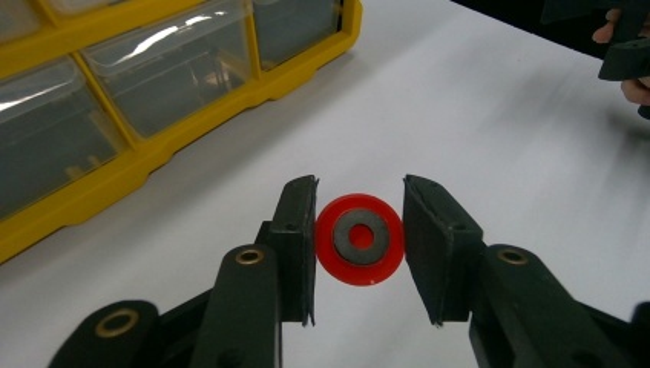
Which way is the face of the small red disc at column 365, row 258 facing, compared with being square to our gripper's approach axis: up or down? up
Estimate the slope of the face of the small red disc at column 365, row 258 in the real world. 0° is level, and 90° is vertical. 30°
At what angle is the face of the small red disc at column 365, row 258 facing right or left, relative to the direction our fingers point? 2° left
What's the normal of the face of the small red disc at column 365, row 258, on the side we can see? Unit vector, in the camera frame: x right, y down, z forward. x=-0.04, y=-0.12, z=-0.99
